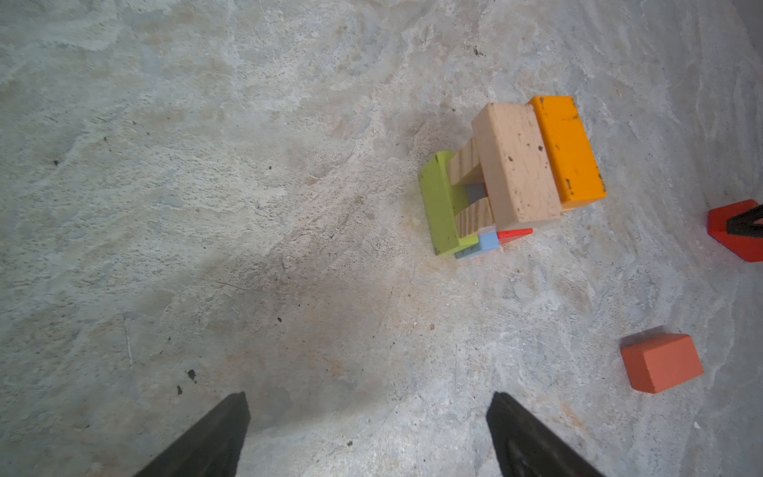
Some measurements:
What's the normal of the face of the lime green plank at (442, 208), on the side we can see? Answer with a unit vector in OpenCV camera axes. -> [-0.93, 0.12, -0.36]
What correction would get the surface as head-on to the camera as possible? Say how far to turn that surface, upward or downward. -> Turn it 7° up.
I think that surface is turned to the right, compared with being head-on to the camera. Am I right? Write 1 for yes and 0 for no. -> 0
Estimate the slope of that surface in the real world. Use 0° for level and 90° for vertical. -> 88°.
